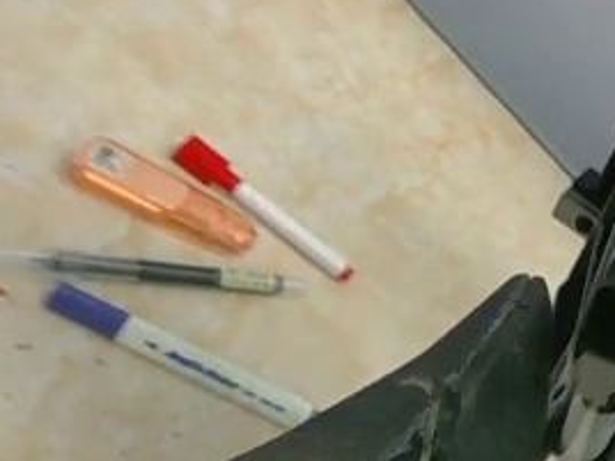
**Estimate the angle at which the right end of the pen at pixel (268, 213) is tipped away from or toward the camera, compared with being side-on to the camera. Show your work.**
Ends: right (350, 278); left (181, 144)
Axis, left to right (right, down, forward): x=0.76, y=0.65, z=-0.02
Result: toward by 3 degrees

